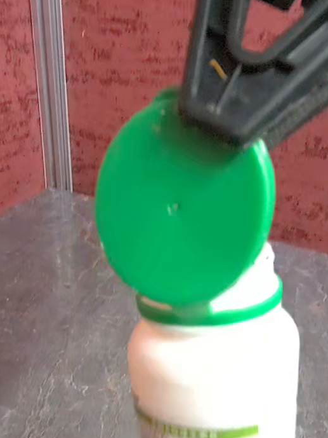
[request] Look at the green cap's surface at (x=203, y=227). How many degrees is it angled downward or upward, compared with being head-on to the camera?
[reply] downward by 1°
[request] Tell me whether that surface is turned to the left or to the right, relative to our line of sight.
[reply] to the left
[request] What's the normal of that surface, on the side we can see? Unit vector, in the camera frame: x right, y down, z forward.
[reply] x=-0.27, y=0.00, z=-0.96
